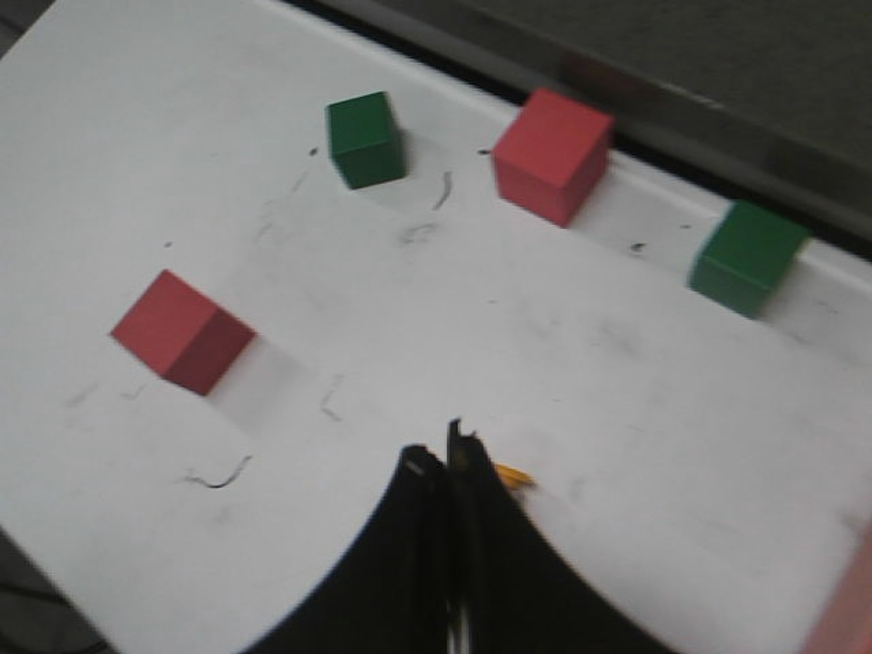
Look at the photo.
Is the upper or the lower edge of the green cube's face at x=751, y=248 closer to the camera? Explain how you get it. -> Normal (right, down, forward): x=-0.25, y=-0.30, z=-0.92
Result: Lower
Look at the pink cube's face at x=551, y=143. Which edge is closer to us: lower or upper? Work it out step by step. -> Normal (right, down, forward): x=-0.22, y=-0.31, z=-0.92
Result: Lower
